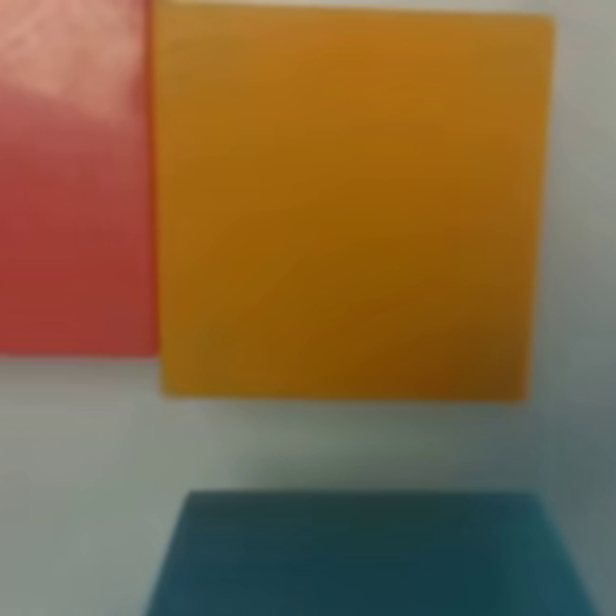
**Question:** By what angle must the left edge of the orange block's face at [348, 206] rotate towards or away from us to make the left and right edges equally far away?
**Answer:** turn it away from us by 7°

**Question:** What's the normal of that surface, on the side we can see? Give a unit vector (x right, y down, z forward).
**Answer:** [0.08, 0.13, -0.99]

